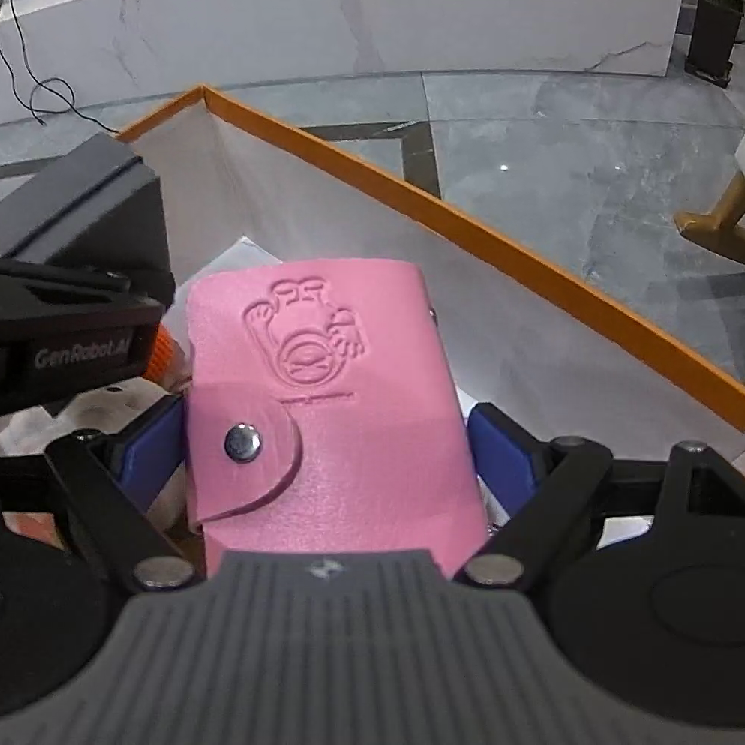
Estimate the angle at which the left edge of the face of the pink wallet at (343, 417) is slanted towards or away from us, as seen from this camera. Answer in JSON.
{"direction": "towards", "degrees": 5}
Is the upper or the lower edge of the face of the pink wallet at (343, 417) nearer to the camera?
lower
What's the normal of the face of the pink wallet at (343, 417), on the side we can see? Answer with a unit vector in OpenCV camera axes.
x=0.13, y=-0.40, z=-0.91
